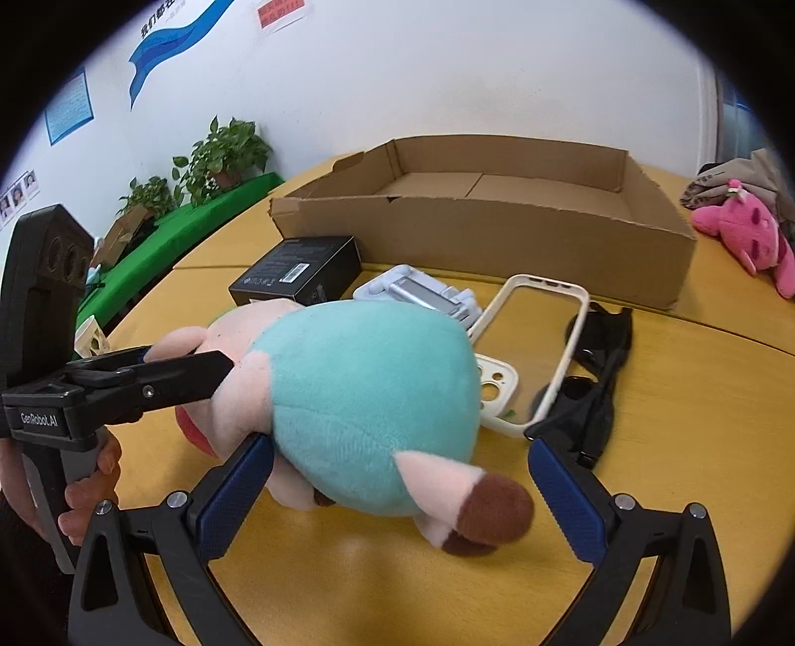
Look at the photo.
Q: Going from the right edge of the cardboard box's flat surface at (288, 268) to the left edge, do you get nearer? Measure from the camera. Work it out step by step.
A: Normal (right, down, forward): x=-0.17, y=-0.73, z=-0.66
Result: No.
